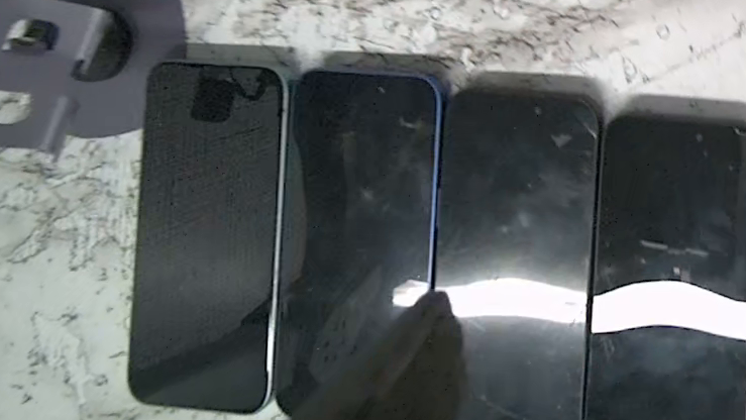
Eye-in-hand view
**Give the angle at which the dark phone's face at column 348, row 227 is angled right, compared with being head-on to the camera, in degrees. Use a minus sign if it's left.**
-34

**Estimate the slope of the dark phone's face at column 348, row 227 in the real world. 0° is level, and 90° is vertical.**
1 degree

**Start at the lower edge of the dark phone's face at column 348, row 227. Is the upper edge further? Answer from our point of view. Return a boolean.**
false

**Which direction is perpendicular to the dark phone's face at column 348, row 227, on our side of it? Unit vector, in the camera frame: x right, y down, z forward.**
[-0.52, 0.26, -0.82]

